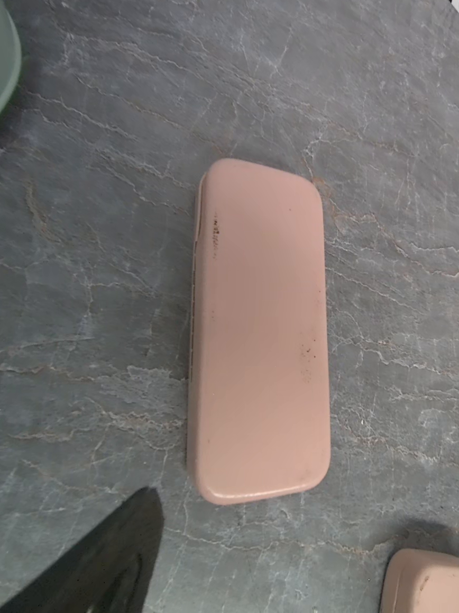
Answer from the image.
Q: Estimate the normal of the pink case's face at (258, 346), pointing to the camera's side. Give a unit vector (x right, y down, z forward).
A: [0.22, -0.17, -0.96]
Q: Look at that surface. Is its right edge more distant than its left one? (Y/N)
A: Y
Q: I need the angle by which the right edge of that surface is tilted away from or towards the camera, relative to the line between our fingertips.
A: 27 deg away.
